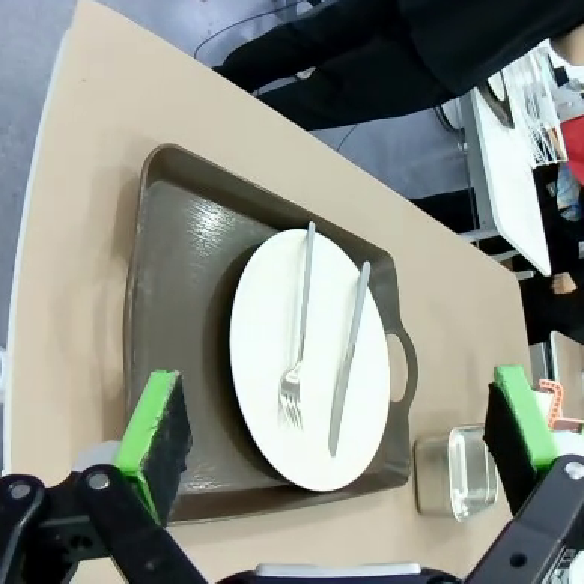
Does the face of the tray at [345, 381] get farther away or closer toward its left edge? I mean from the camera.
Closer.
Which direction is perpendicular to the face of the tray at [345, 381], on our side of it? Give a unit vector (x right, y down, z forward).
x=0.71, y=-0.18, z=-0.68
